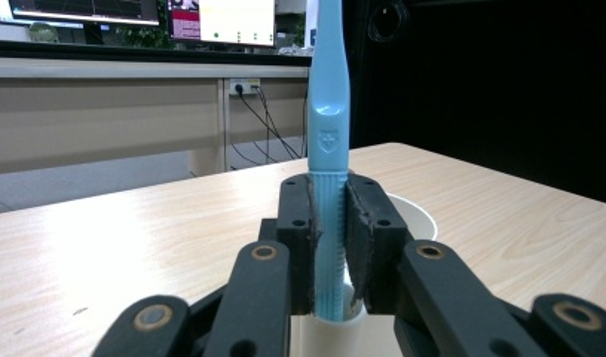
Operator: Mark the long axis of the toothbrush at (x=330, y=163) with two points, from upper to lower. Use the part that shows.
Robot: (x=331, y=0) and (x=330, y=320)
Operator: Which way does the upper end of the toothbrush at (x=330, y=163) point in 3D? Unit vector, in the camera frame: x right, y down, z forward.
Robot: x=-0.01, y=-0.99, z=-0.16
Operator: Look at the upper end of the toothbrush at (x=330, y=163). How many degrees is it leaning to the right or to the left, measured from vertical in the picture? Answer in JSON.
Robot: {"direction": "none", "degrees": 0}
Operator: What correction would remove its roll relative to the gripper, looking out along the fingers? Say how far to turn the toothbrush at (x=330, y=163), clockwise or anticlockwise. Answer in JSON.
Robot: {"turn": "clockwise", "degrees": 1}
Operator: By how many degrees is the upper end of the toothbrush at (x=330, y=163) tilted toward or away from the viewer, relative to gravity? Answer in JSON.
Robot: {"direction": "away", "degrees": 13}
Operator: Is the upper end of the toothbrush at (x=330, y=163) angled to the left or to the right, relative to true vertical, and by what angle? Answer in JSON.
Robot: {"direction": "left", "degrees": 5}
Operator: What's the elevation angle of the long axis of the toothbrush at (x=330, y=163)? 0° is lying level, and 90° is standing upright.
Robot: 76 deg
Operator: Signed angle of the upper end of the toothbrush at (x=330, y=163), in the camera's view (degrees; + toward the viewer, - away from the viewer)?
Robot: 8
